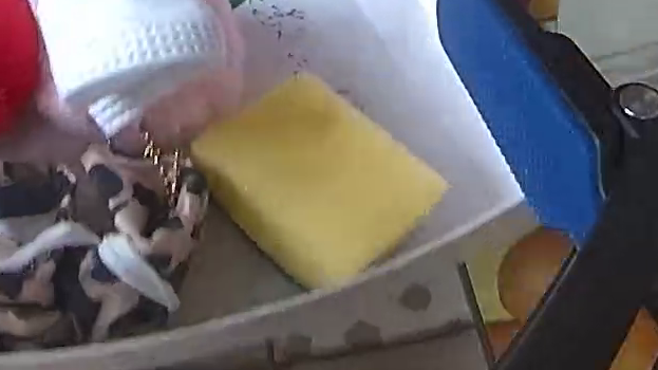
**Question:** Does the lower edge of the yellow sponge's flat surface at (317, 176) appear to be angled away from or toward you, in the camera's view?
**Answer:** Toward me

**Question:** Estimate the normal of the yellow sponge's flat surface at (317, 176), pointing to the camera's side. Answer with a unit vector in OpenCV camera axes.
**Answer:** (0.13, -0.47, -0.87)

